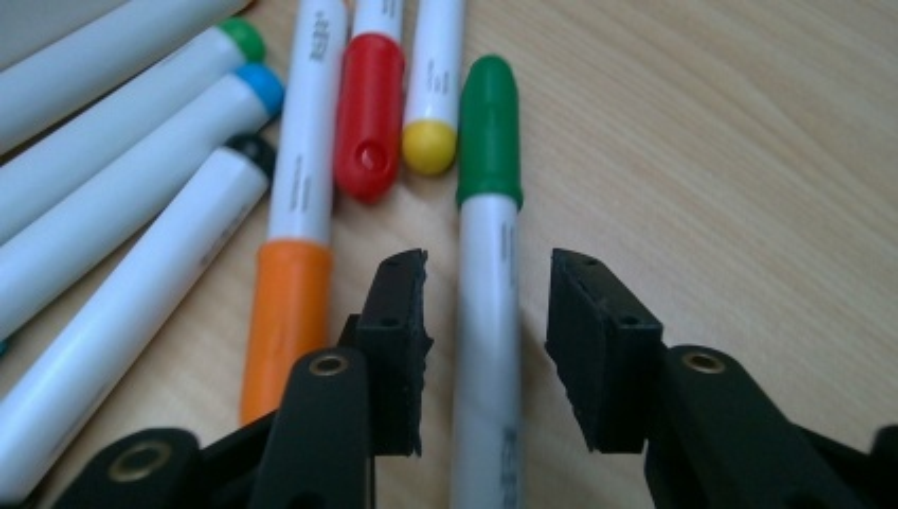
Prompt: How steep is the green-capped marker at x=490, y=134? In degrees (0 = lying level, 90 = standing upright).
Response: 1°

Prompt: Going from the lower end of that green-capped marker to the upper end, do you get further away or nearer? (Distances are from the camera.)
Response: Further away

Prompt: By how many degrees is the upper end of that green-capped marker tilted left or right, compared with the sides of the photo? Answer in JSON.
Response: {"direction": "right", "degrees": 1}

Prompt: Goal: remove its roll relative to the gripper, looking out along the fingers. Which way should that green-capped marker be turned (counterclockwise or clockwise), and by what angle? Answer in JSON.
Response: {"turn": "counterclockwise", "degrees": 3}

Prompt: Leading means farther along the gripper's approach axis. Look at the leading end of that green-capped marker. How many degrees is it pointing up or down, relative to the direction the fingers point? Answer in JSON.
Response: {"direction": "up", "degrees": 51}

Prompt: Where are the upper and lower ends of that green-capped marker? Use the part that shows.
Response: x=491, y=55 and x=489, y=207

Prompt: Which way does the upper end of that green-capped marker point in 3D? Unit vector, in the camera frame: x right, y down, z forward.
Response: [0.05, -0.92, 0.38]

